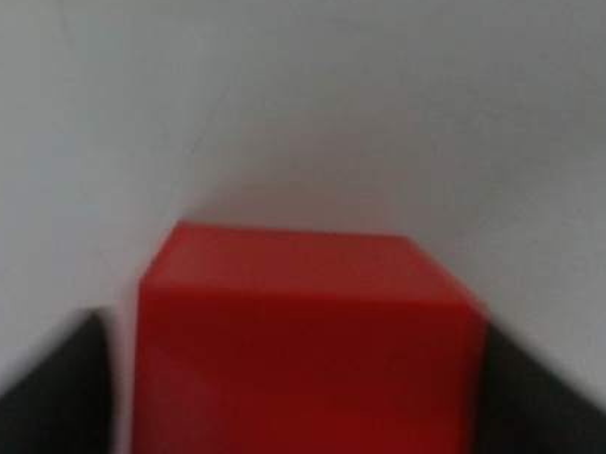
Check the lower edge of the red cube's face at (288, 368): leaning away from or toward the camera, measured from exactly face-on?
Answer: Away from the camera
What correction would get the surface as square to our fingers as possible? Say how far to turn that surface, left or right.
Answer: Turn it left by 2°
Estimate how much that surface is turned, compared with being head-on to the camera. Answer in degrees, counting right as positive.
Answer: 6
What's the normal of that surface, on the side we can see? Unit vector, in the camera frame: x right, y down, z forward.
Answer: [0.12, 0.16, -0.98]
